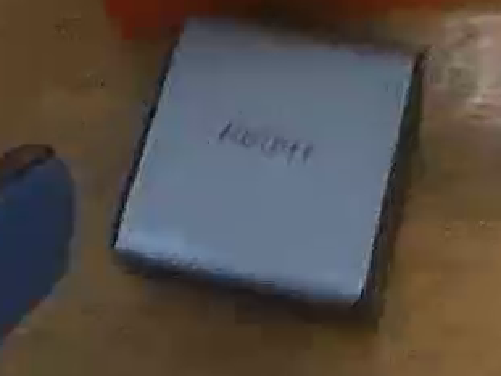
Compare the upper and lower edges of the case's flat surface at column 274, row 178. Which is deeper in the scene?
Upper

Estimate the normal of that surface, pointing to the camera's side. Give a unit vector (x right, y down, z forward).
[-0.11, -0.33, -0.94]

